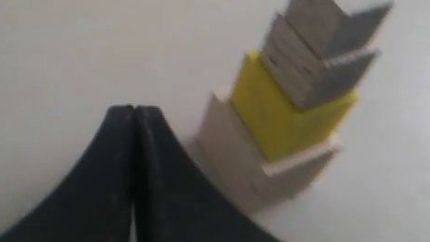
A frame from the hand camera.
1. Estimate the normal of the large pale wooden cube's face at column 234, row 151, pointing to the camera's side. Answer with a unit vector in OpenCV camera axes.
(-0.85, 0.32, -0.43)
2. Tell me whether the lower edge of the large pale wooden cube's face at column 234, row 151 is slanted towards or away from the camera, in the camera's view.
Away from the camera.
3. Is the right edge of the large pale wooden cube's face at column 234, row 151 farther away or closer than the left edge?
Closer.
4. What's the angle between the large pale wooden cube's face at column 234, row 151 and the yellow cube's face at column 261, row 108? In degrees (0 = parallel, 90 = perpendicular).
1°.
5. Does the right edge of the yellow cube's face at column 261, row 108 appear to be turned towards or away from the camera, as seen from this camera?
Towards the camera.
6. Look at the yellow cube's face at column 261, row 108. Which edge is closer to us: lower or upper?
The upper edge.
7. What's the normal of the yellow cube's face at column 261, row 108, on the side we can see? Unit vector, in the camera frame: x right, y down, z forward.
(-0.84, 0.31, -0.45)
